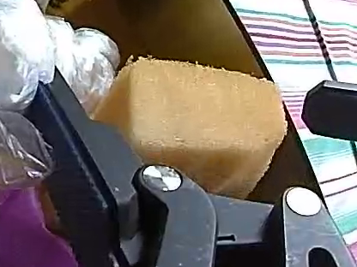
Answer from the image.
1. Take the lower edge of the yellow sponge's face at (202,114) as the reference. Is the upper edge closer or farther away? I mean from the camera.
farther away
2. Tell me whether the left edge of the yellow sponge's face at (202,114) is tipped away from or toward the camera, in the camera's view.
toward the camera
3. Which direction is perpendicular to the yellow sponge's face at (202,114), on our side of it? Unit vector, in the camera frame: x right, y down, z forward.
(0.58, -0.43, -0.69)
